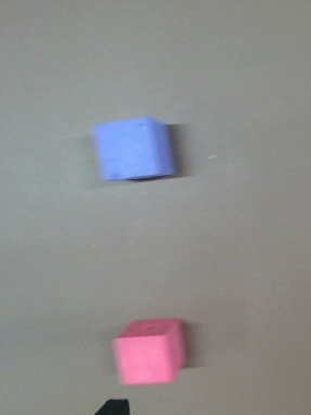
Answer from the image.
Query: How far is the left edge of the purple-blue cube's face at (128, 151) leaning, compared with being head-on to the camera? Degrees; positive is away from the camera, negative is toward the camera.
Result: 22
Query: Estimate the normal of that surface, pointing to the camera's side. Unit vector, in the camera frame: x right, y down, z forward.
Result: x=-0.33, y=0.10, z=-0.94
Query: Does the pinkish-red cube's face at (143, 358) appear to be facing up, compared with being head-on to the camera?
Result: nope
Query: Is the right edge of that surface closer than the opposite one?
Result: yep
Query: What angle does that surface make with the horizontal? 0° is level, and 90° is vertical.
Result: 1°
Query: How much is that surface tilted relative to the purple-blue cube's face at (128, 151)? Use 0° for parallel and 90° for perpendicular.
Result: 1°
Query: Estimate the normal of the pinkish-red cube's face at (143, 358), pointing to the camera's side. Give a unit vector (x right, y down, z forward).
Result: x=-0.31, y=0.09, z=-0.95
